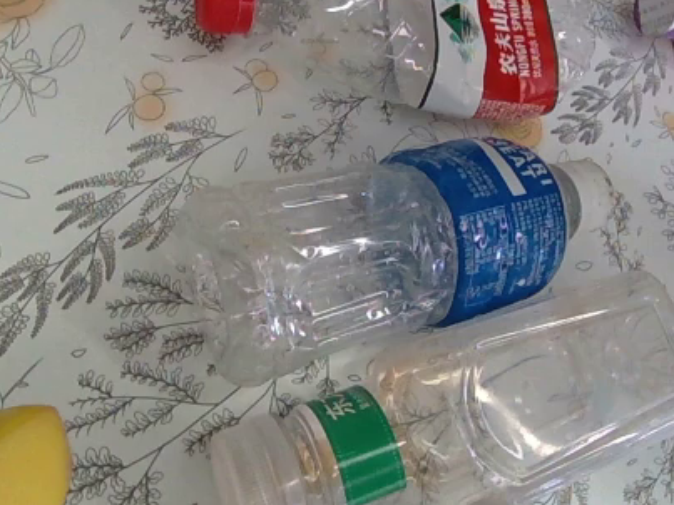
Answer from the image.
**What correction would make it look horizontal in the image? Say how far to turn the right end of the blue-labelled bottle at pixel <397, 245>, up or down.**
turn it 16 degrees down

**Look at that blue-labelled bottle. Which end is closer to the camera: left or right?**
left

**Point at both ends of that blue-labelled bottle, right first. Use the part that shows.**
<610, 185> and <184, 305>

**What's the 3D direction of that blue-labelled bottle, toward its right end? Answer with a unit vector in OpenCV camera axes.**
x=0.91, y=-0.25, z=0.34

